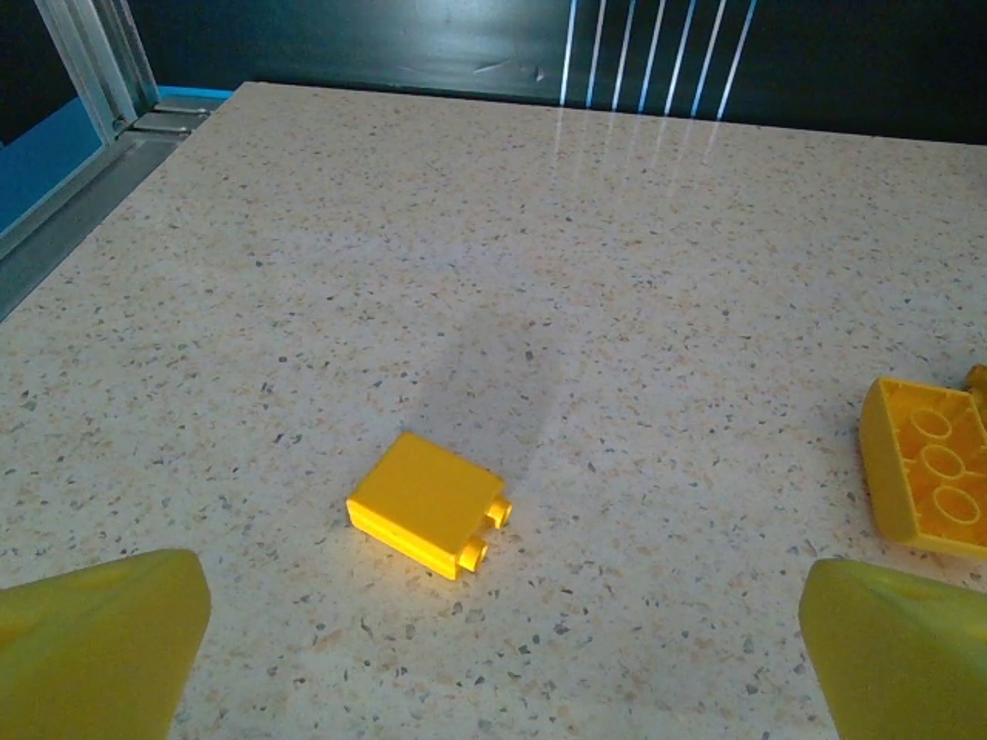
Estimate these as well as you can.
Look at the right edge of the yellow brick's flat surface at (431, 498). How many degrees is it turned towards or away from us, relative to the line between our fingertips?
3° away
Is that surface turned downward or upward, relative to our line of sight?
up
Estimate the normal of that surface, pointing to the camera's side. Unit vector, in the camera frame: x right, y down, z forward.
[0.04, -0.67, -0.74]
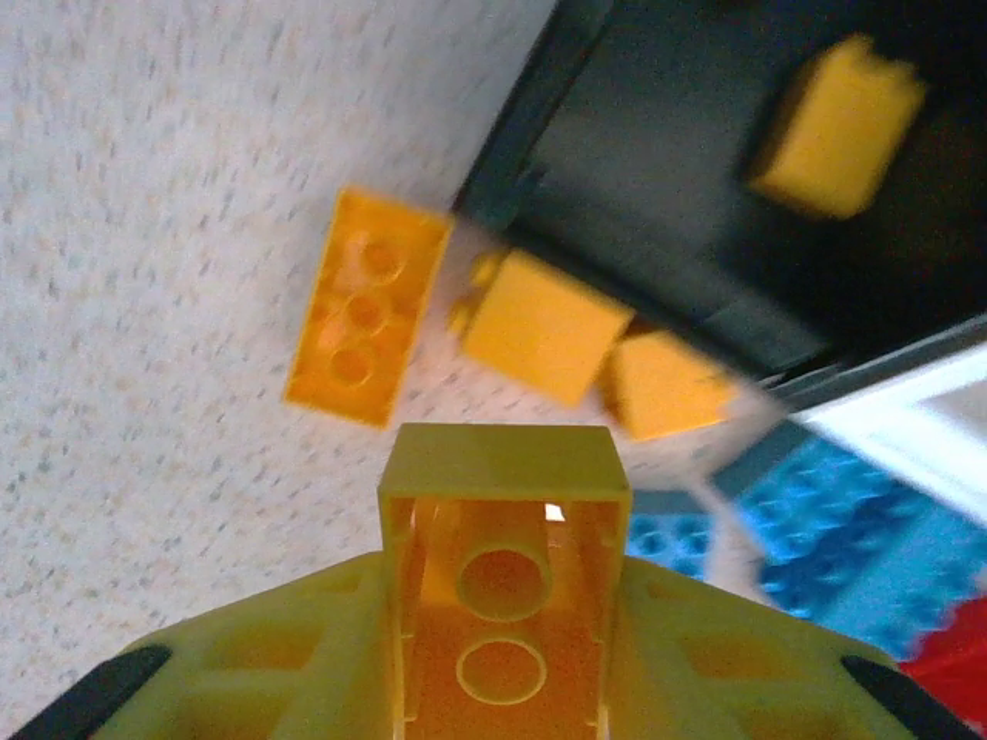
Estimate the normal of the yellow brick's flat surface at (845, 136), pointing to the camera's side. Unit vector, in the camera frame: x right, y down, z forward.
[0.06, 0.20, -0.98]
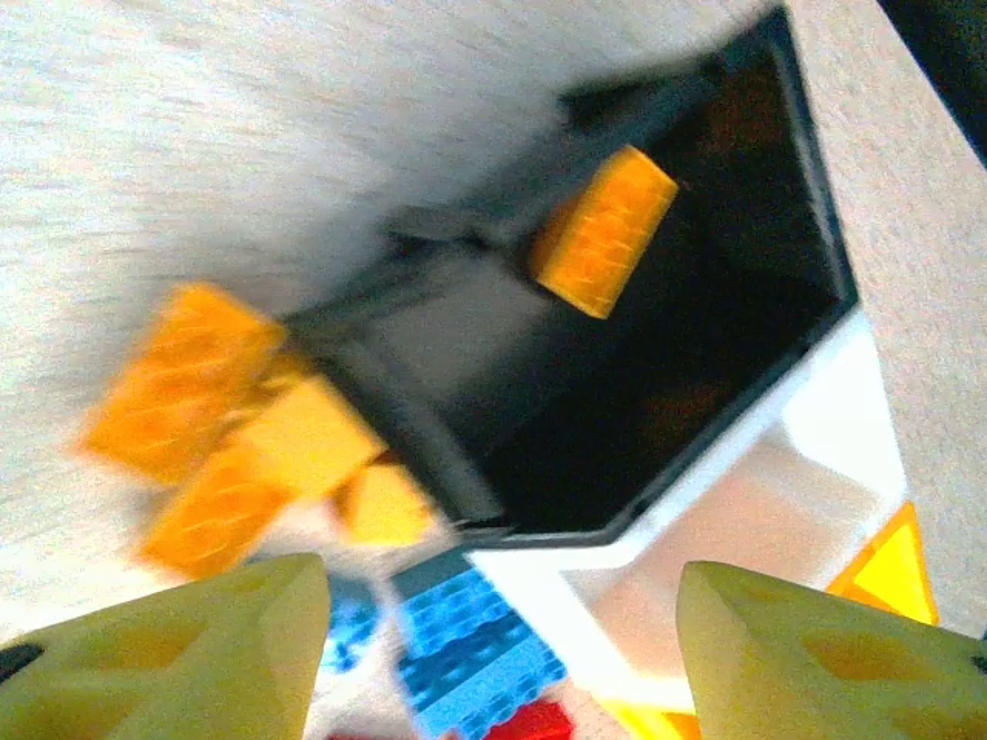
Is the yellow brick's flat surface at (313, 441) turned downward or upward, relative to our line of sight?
down
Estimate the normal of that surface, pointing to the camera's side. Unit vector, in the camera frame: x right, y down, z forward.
[0.43, 0.28, -0.86]
